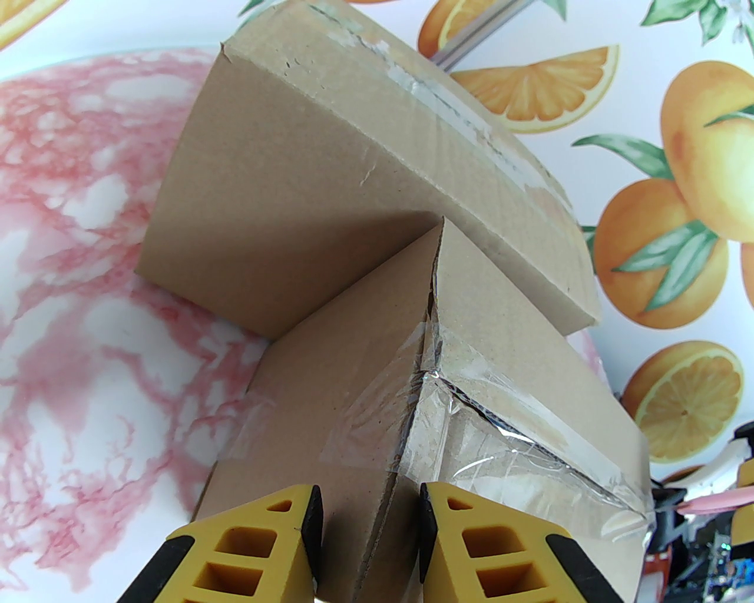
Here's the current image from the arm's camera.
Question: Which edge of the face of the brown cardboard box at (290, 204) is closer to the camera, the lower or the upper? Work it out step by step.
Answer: Normal (right, down, forward): [-0.09, 0.81, -0.57]
Result: Upper.

